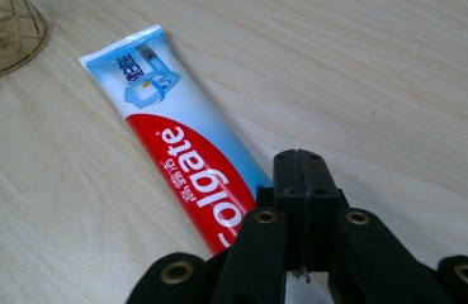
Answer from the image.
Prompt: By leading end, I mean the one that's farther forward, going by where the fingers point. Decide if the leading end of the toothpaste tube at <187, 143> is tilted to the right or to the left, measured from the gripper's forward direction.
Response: to the left

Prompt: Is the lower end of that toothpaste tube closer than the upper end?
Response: yes

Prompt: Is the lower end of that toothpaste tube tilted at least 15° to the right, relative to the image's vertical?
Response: yes

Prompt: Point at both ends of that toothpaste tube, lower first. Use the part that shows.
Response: <249, 231> and <117, 41>

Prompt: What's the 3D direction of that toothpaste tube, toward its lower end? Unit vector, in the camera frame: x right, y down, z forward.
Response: x=0.54, y=0.70, z=-0.46

